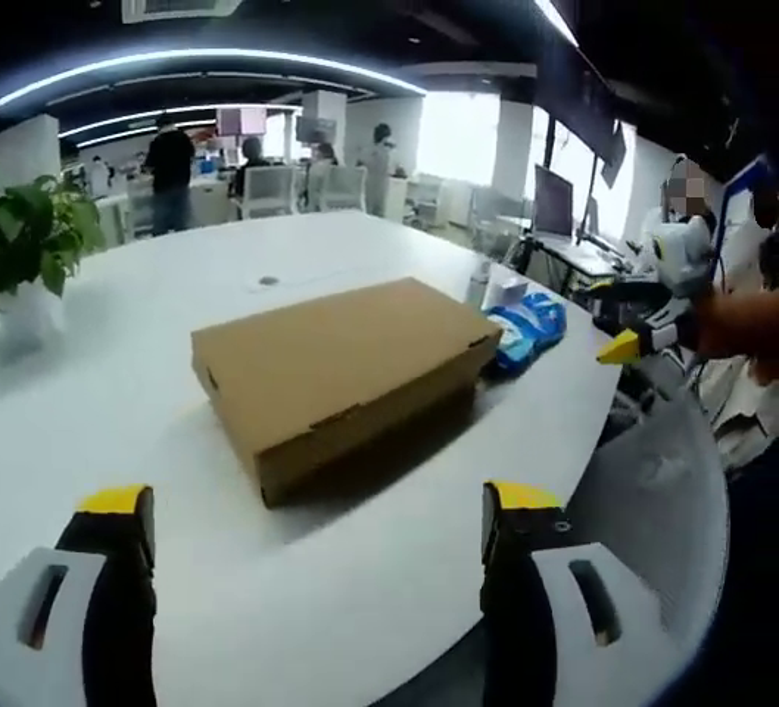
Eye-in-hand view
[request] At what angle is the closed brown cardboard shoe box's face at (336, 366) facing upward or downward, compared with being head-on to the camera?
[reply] up by 50 degrees
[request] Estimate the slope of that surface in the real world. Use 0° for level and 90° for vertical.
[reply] 2 degrees
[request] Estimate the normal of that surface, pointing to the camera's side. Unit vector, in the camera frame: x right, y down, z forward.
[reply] (0.17, -0.79, -0.59)
